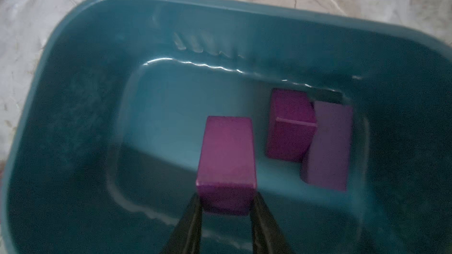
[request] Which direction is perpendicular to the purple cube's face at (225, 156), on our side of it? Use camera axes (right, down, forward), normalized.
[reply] x=0.05, y=-0.61, z=-0.79
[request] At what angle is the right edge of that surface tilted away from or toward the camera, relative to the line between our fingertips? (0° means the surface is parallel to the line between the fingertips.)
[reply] Away from the camera by 3°
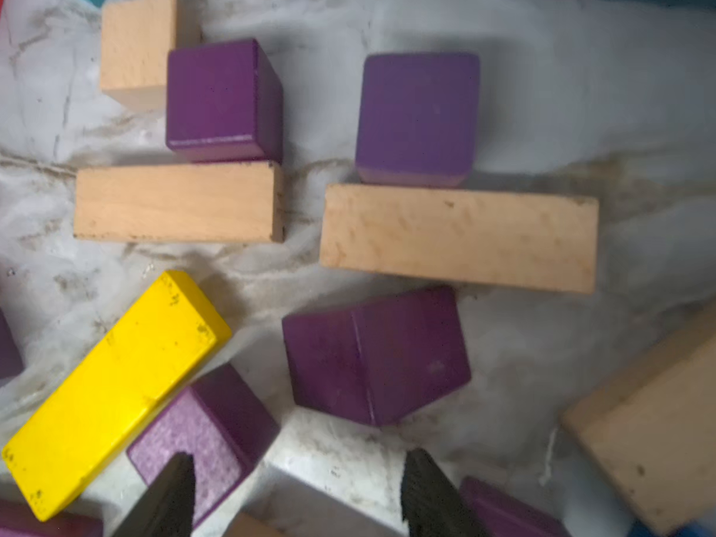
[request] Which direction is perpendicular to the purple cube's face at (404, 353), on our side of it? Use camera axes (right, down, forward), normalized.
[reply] x=0.56, y=-0.16, z=-0.81
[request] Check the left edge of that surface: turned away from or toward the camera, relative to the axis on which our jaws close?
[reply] Toward the camera
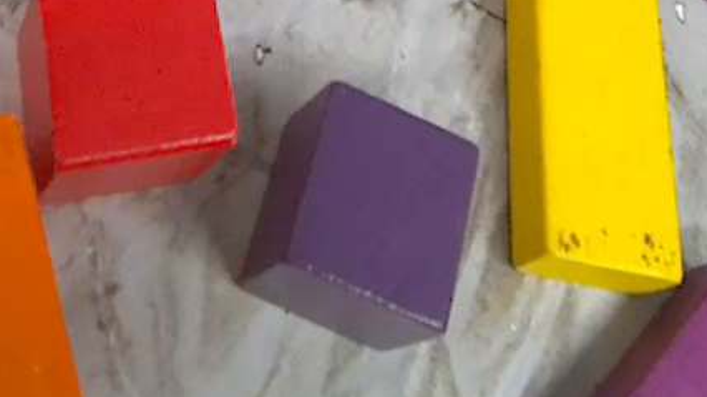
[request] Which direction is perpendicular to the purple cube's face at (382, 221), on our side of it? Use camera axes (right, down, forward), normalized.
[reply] x=0.40, y=-0.15, z=-0.90
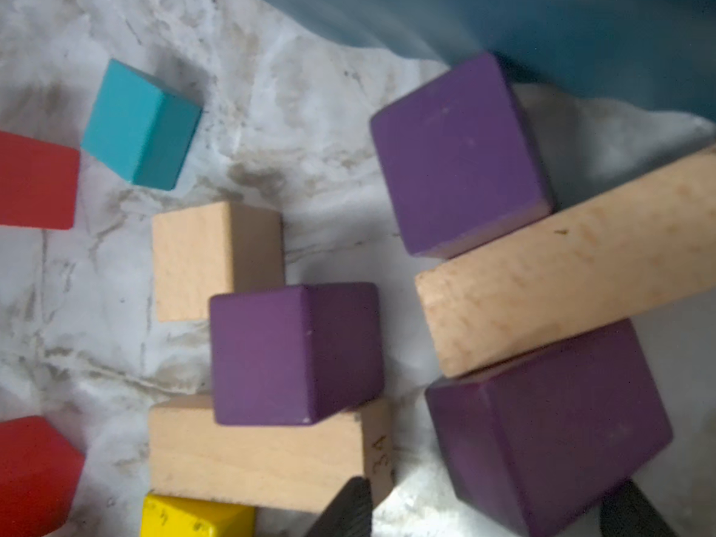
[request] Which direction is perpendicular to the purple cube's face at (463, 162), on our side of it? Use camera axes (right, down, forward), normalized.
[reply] x=-0.55, y=0.00, z=-0.84
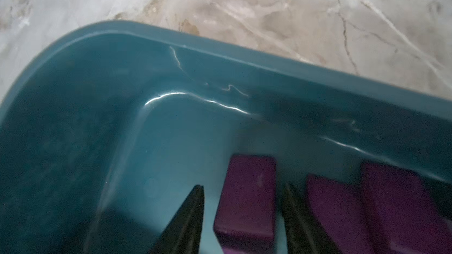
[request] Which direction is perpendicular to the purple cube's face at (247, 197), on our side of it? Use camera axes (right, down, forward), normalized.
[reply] x=-0.12, y=-0.64, z=-0.76
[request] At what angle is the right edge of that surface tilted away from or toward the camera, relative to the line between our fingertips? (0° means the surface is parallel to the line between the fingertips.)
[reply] Toward the camera by 3°
